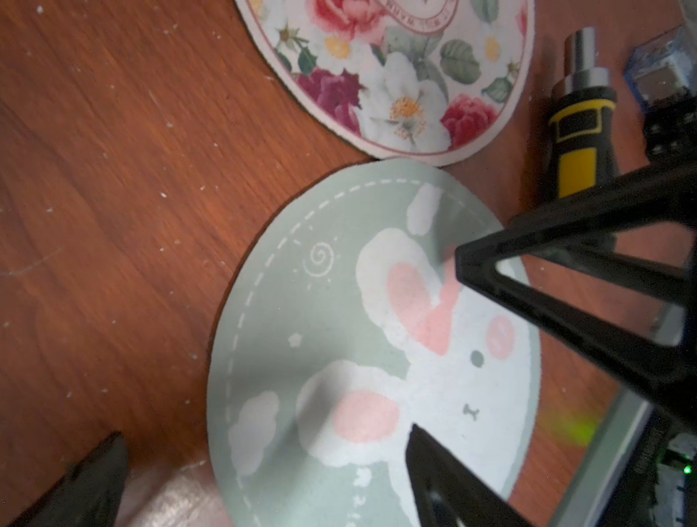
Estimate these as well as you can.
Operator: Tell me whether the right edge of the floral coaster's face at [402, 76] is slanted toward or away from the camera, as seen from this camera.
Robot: Away from the camera
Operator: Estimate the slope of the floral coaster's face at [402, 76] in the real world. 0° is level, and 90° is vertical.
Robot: 1°
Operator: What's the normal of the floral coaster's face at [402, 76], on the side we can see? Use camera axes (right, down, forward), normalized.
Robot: [0.55, -0.03, -0.84]
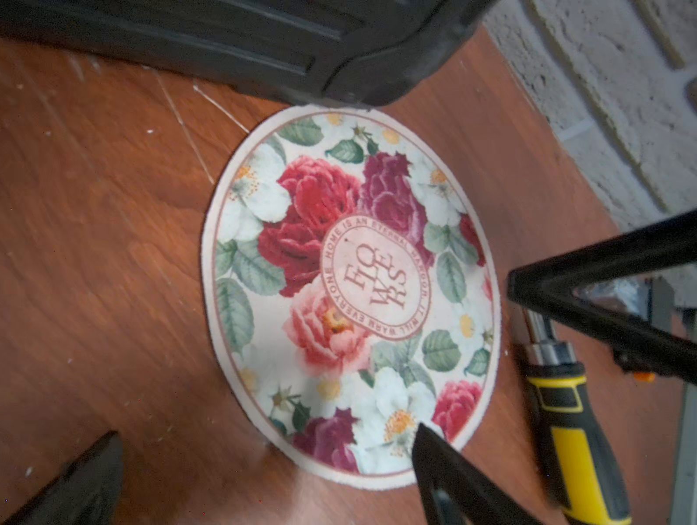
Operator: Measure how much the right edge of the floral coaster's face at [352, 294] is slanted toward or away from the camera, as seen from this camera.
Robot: Away from the camera by 37°
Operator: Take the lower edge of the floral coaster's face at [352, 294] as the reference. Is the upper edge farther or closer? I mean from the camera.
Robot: Farther
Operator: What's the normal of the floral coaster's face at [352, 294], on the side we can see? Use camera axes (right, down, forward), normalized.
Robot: [0.58, -0.22, -0.78]
